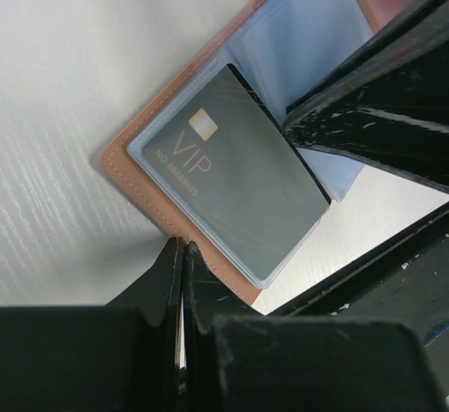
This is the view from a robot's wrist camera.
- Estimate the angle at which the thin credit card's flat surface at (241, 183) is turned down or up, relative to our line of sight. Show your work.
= Normal (right, down, forward): x=0.45, y=0.11, z=-0.88
Result: 3° down
